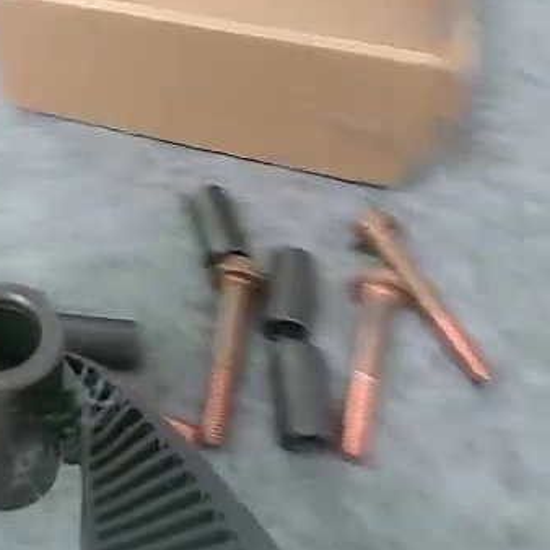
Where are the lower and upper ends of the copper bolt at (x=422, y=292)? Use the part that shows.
(x=486, y=382) and (x=363, y=210)

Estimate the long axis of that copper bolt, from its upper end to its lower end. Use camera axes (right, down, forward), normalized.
[0.46, 0.81, -0.37]

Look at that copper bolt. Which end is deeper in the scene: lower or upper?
The upper end

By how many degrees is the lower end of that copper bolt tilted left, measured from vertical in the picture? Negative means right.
-36

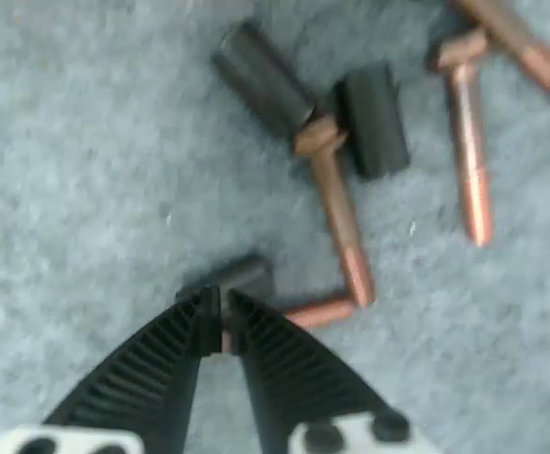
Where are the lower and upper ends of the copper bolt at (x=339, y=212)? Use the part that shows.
(x=367, y=305) and (x=311, y=121)

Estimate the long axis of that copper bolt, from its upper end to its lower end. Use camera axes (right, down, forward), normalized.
[0.32, 0.85, 0.41]

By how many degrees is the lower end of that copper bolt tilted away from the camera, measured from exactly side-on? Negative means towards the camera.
27

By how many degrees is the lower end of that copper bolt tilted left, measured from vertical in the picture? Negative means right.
-17

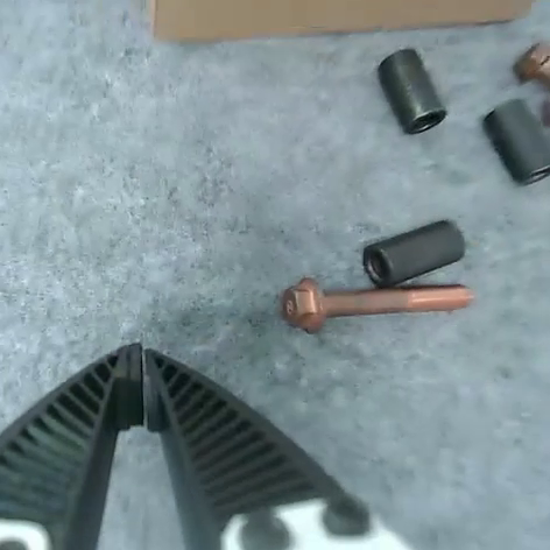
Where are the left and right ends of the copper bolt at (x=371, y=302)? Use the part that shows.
(x=282, y=307) and (x=472, y=296)

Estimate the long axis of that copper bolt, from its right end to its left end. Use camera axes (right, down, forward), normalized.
[-0.91, 0.04, -0.40]

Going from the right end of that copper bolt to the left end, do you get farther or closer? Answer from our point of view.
Closer

